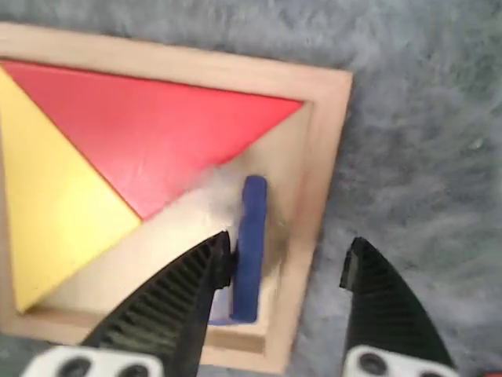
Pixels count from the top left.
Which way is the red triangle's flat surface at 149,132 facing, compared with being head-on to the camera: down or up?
Down.
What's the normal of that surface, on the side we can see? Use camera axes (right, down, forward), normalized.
x=-0.06, y=0.29, z=-0.96
